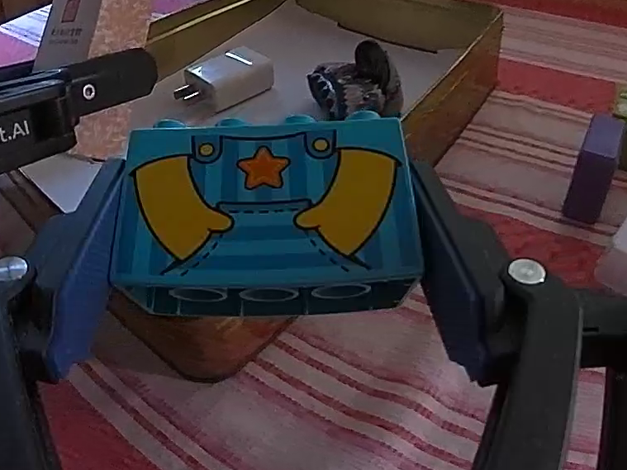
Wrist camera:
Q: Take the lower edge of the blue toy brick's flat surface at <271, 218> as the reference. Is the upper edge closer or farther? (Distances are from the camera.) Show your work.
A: Normal (right, down, forward): (0.01, -0.29, -0.96)
Result: farther
